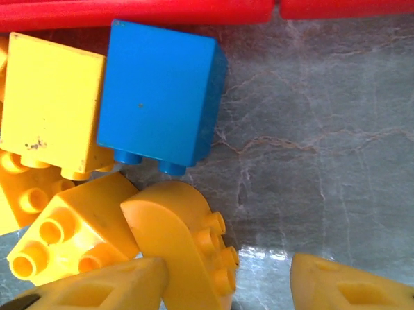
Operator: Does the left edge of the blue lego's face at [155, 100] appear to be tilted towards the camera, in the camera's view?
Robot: no
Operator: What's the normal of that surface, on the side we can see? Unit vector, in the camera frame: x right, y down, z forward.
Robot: (-0.21, 0.13, -0.97)
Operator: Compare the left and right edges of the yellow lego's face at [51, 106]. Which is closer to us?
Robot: right
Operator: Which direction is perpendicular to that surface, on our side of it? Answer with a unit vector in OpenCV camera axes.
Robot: (-0.19, 0.12, -0.97)
